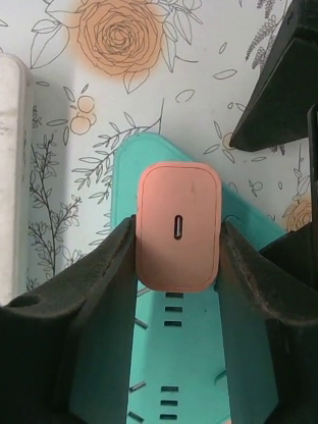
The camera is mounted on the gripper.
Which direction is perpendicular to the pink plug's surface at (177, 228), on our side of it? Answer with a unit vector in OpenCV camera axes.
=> (0.03, 0.08, -1.00)
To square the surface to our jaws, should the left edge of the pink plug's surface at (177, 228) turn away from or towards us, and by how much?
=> turn it 6 degrees away from us
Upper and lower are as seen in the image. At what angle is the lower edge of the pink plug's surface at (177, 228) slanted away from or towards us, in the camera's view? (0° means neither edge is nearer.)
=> 7 degrees away from us
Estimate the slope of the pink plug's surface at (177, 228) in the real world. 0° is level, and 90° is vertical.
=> 9 degrees
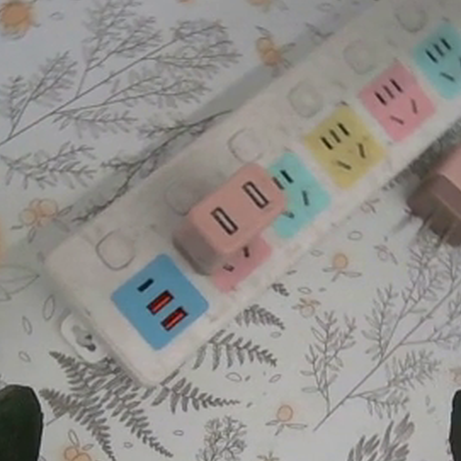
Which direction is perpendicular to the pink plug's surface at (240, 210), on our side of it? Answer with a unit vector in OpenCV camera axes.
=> (0.24, -0.25, -0.94)
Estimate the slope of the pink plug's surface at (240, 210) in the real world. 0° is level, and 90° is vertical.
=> 1 degree
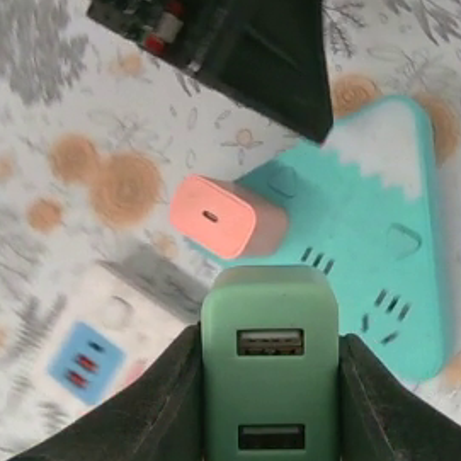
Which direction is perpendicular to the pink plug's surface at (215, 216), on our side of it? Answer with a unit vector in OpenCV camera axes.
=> (-0.42, -0.03, -0.91)
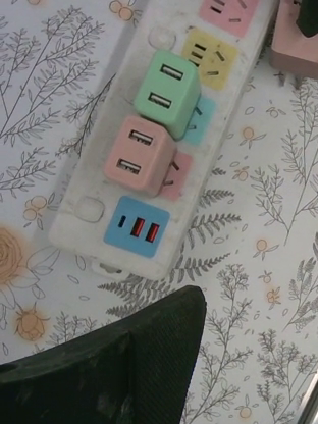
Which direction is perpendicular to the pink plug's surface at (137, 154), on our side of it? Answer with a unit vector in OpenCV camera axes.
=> (-0.15, -0.05, -0.99)
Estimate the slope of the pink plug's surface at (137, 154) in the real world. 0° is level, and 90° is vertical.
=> 1 degree
